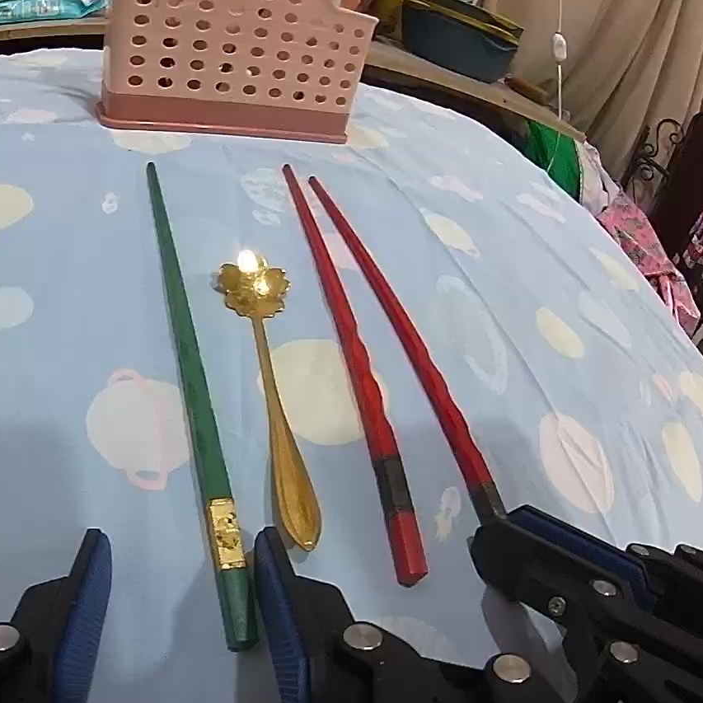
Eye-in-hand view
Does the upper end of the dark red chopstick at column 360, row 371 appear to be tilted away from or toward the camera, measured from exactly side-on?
away from the camera
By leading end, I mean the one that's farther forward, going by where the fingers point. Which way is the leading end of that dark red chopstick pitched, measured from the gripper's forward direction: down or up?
up
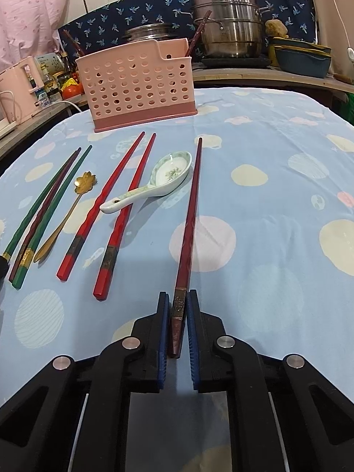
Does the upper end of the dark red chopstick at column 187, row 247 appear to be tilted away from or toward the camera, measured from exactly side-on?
away from the camera
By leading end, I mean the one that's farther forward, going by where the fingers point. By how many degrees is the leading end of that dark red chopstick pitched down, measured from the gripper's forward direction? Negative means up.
-36
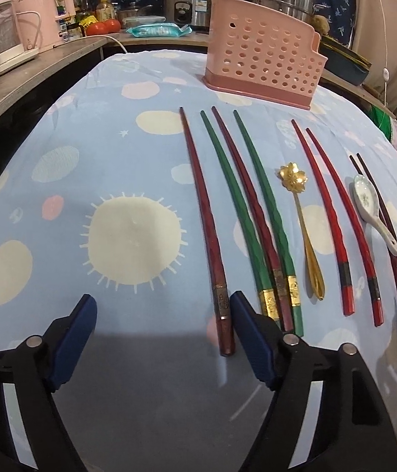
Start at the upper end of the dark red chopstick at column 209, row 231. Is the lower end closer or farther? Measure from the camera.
closer
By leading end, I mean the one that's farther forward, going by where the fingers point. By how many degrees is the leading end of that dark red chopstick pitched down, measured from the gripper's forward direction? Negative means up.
-45
